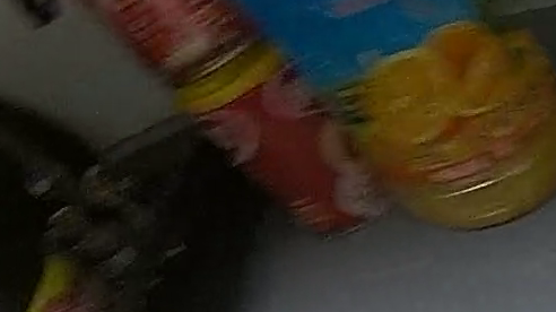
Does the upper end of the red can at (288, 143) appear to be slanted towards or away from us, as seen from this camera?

Towards

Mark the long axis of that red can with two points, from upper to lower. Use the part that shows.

(210, 62) and (364, 228)

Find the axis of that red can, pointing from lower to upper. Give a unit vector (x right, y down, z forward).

[-0.60, -0.66, -0.44]

